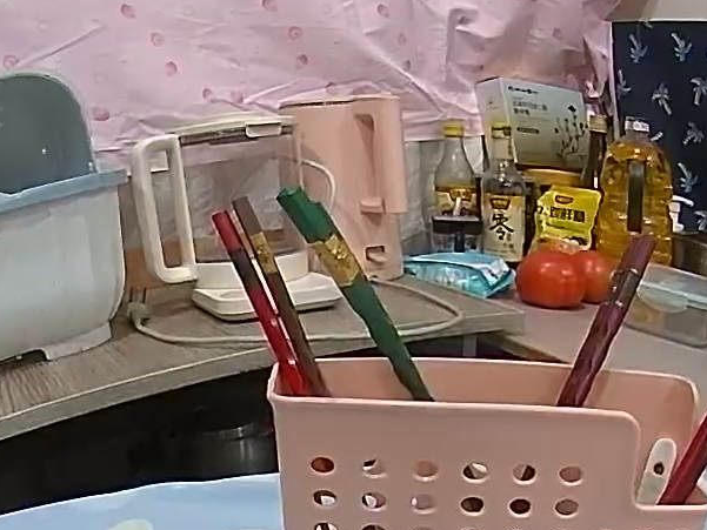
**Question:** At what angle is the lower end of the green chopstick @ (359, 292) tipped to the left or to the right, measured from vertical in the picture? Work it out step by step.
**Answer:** Ends: lower (425, 403); upper (288, 185)
Result: 32 degrees right

